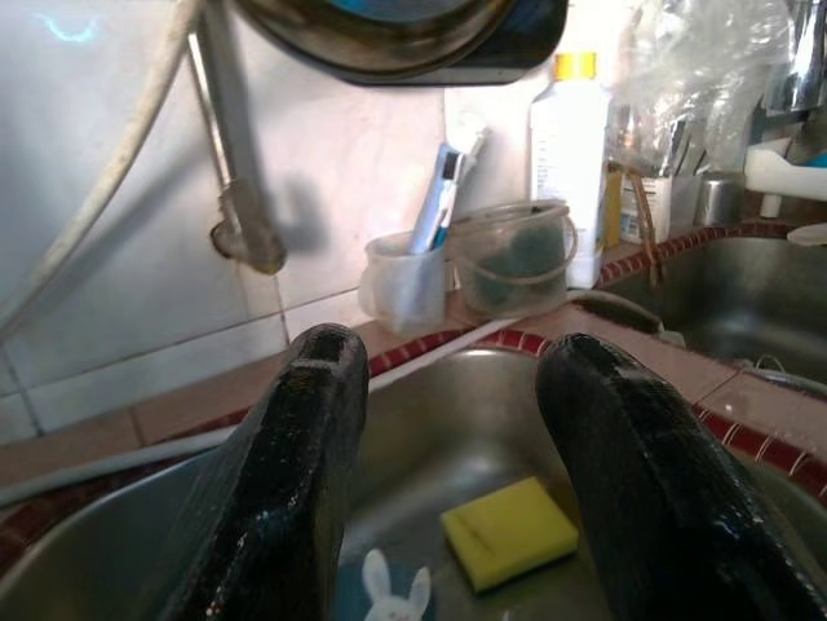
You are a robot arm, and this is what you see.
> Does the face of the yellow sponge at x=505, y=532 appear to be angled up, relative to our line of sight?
yes
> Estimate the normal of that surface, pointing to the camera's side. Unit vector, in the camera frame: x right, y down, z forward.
[-0.10, -0.85, -0.53]
